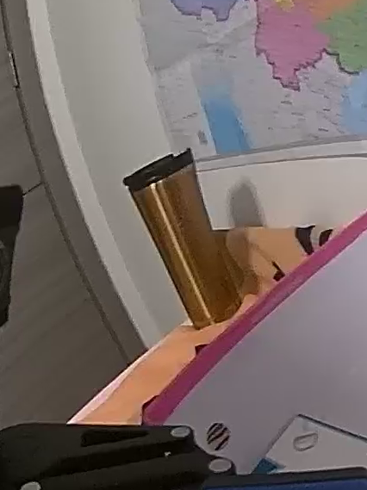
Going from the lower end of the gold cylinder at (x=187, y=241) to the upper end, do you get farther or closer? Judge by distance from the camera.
Closer.
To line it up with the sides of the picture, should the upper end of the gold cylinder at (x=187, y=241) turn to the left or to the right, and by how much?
Turn it 24 deg right.
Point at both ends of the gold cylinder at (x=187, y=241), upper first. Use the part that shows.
(x=155, y=160) and (x=225, y=320)
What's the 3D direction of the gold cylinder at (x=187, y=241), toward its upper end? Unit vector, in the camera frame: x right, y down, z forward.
(-0.43, -0.85, -0.30)
